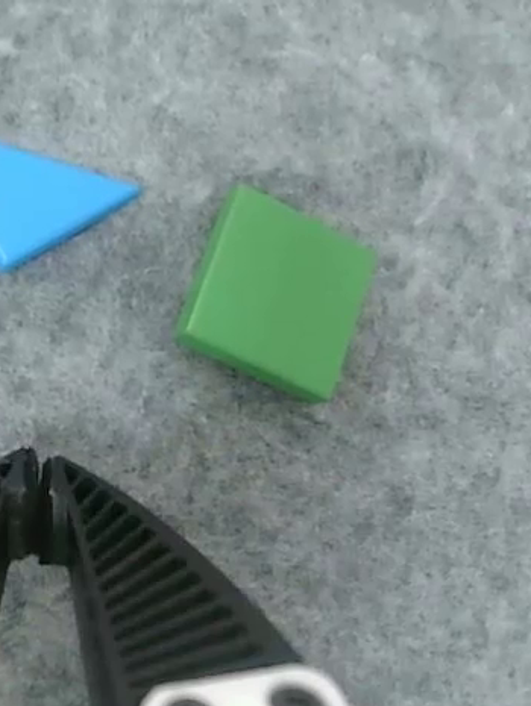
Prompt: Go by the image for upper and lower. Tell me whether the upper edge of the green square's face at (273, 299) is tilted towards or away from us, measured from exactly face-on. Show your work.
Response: Normal (right, down, forward): (0.44, -0.12, -0.89)
Result: away

